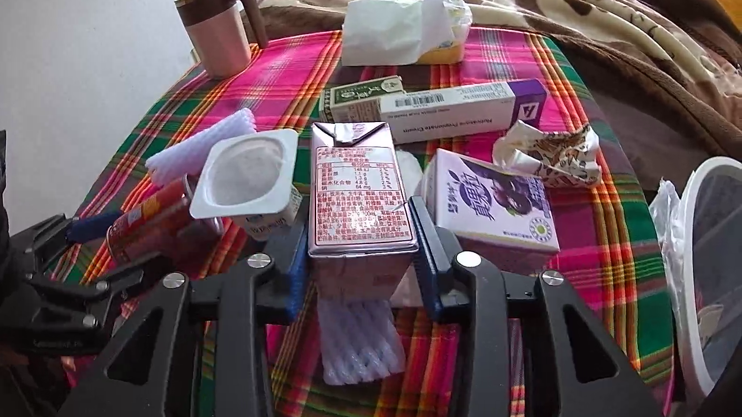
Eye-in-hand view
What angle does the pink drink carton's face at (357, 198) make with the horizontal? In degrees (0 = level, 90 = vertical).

13 deg

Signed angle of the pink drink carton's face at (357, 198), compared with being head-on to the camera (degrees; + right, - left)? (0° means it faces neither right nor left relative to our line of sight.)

3

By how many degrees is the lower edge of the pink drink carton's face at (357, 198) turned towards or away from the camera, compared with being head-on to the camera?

36 deg towards the camera

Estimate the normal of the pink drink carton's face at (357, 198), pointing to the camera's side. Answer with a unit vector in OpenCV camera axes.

[0.08, -0.55, -0.83]

